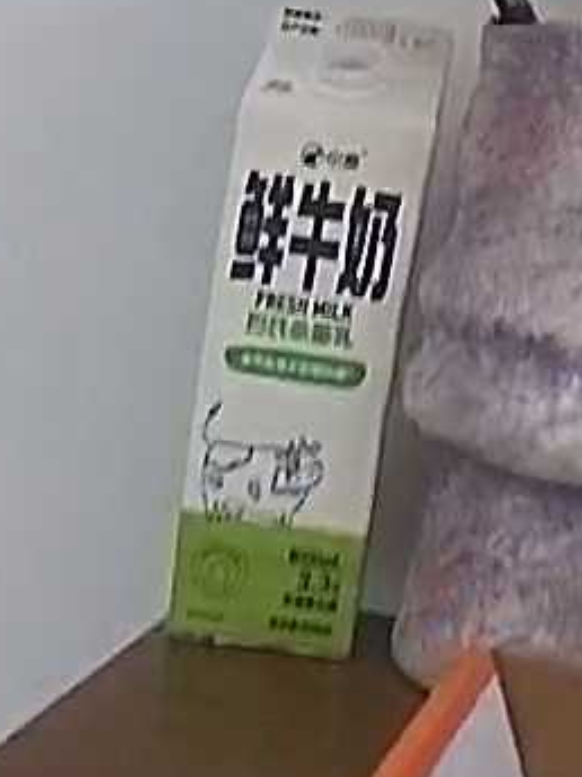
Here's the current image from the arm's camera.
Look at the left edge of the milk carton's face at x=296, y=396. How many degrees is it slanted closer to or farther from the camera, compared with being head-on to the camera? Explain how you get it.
Normal (right, down, forward): [-0.11, 0.18, -0.98]
Result: farther from the camera by 6°

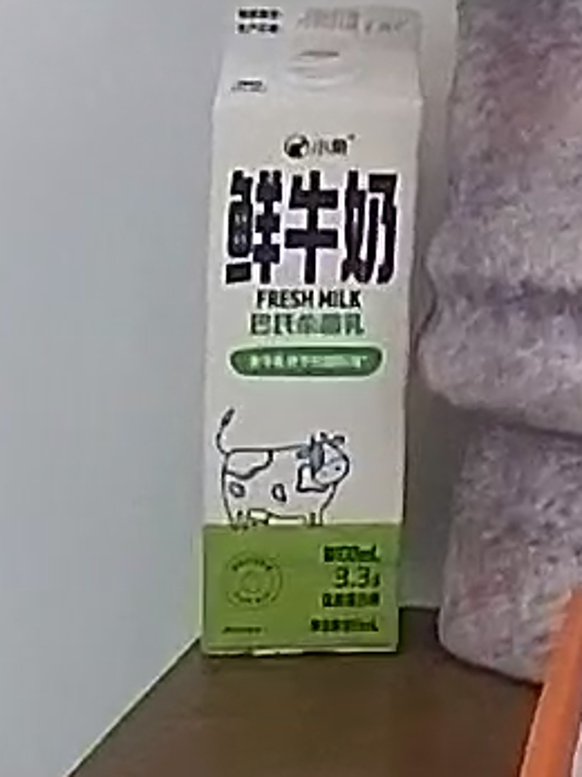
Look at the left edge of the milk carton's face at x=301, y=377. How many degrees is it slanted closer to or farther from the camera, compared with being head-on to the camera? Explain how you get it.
Normal (right, down, forward): [-0.02, 0.14, -0.99]
Result: farther from the camera by 1°

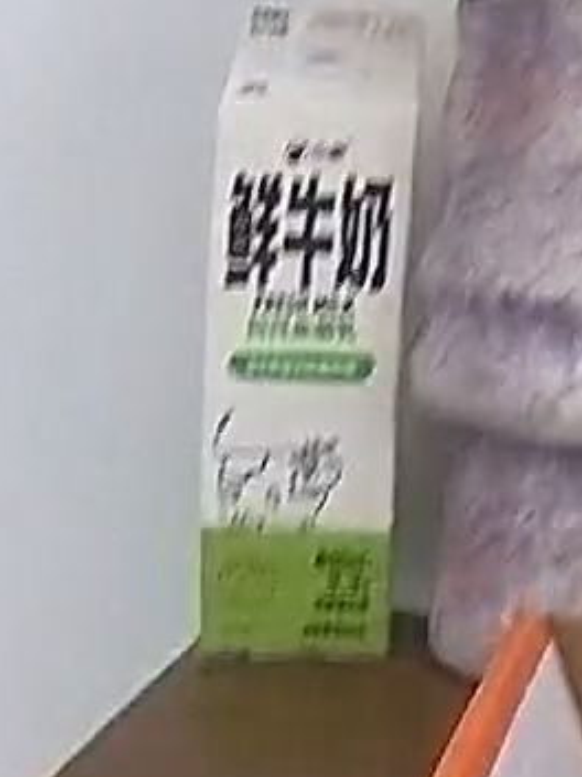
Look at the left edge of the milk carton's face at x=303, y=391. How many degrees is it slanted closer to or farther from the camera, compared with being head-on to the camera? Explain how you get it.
Normal (right, down, forward): [-0.08, 0.17, -0.98]
Result: farther from the camera by 4°

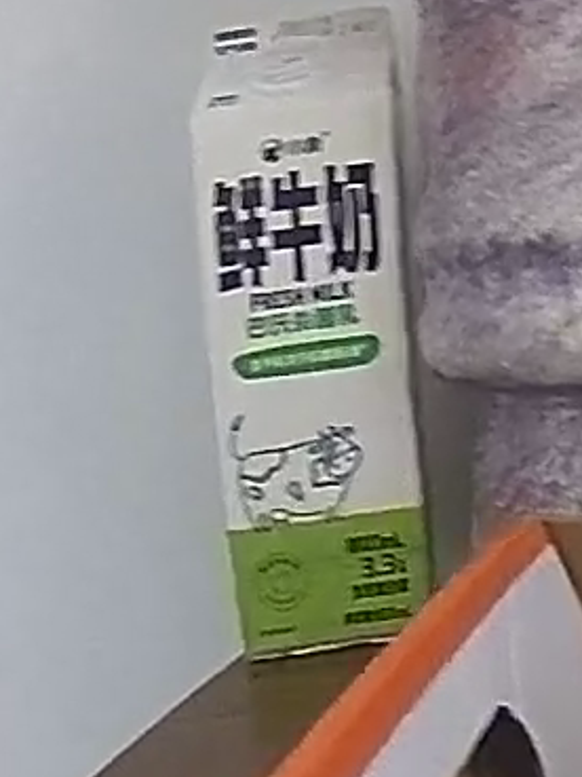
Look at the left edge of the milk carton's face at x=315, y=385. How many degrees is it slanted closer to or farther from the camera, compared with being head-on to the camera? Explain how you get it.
Normal (right, down, forward): [-0.14, 0.09, -0.99]
Result: farther from the camera by 7°

